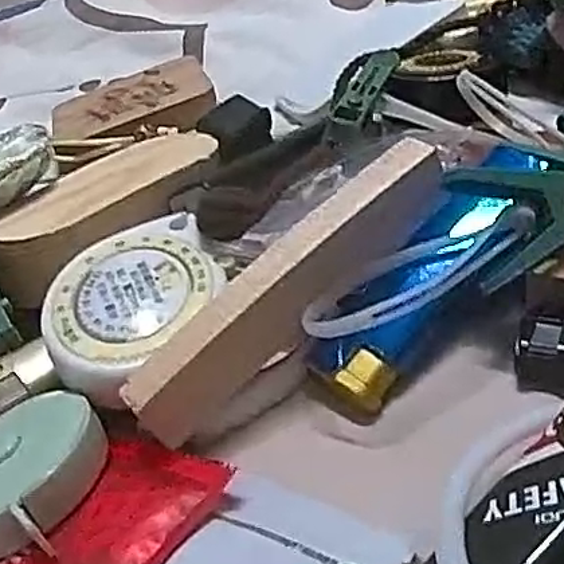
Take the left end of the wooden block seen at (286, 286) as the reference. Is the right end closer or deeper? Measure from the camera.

deeper

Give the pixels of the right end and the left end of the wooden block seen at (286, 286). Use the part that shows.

(440, 155) and (141, 426)

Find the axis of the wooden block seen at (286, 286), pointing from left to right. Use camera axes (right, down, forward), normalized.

[0.74, -0.65, 0.19]

